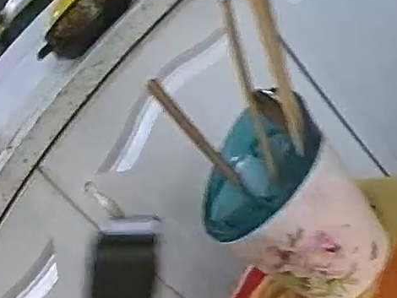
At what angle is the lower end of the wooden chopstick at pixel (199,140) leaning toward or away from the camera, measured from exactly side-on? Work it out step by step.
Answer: Ends: lower (252,198); upper (148,80)
Axis, upper to lower (right, down, forward): x=0.69, y=0.72, z=0.01
Result: 0°.
